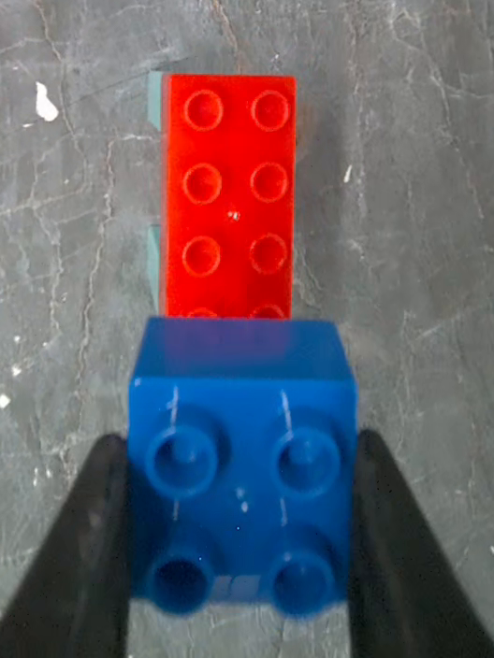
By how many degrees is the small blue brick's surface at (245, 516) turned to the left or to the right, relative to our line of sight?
To the right by 3 degrees.
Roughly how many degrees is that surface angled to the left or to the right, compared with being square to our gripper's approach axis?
To the right by 3 degrees.
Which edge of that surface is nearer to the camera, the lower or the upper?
The upper edge.
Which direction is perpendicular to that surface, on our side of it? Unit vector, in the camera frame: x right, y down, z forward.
x=0.05, y=0.25, z=-0.97
